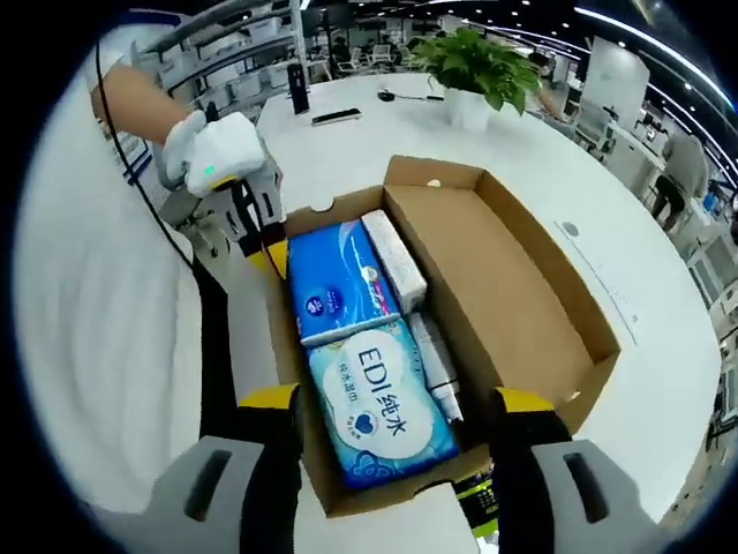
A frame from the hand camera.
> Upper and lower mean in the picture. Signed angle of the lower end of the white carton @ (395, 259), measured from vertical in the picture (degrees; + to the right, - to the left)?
25
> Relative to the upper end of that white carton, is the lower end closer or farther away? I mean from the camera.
Closer
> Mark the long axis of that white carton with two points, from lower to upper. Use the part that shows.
(418, 308) and (372, 211)
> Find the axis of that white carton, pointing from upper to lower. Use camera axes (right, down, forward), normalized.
x=0.30, y=0.79, z=-0.53
